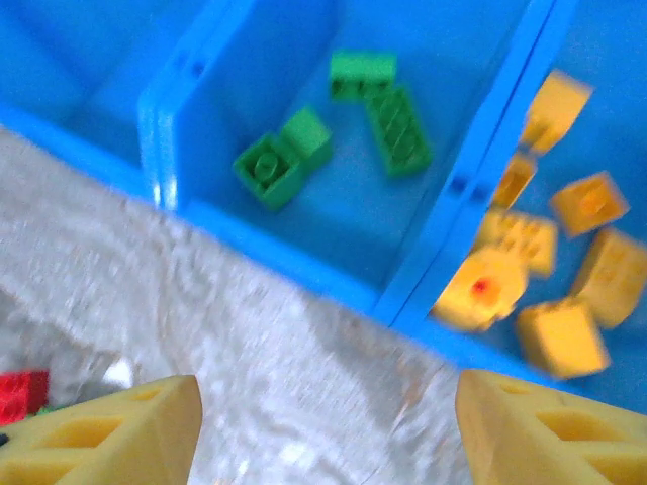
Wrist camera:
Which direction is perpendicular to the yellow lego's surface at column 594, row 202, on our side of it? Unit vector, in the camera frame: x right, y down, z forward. [-0.18, -0.16, -0.97]
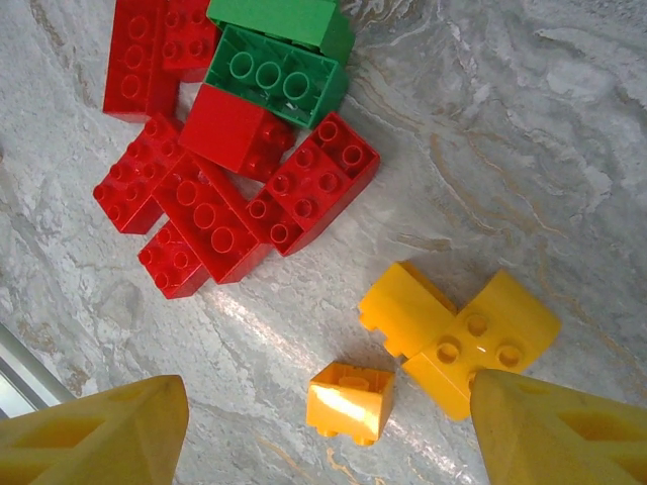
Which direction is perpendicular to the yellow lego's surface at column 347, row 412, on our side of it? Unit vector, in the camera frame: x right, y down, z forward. [-0.33, -0.01, -0.94]
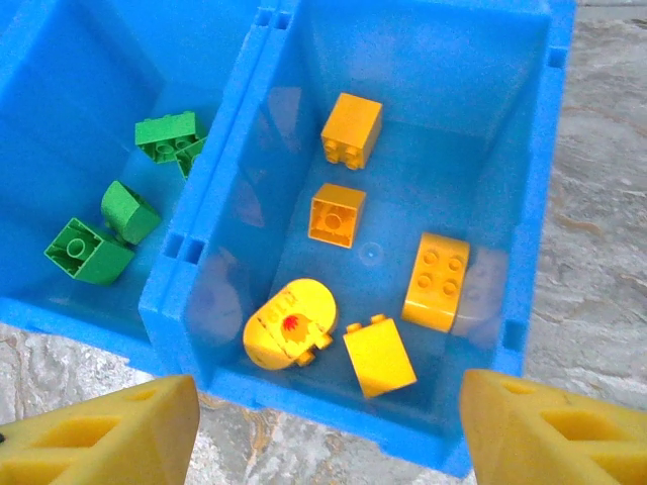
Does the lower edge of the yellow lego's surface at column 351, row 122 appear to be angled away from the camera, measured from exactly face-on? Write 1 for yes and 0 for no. 0
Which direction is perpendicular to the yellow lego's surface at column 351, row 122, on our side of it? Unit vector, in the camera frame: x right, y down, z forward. [-0.10, -0.26, -0.96]
